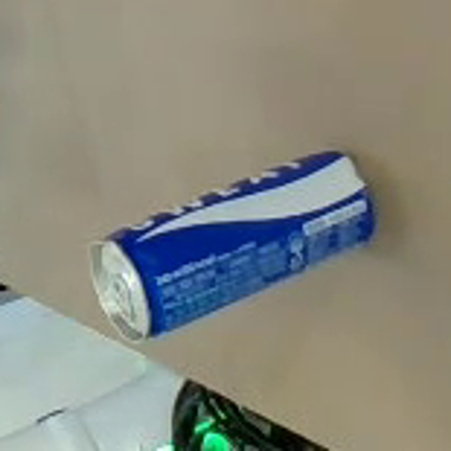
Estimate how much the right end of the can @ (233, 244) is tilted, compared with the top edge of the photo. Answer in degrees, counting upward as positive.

24

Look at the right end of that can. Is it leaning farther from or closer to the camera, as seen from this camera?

farther

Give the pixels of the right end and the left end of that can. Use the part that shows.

(364, 184) and (102, 302)

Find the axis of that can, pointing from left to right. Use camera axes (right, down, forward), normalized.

(0.82, -0.36, 0.45)

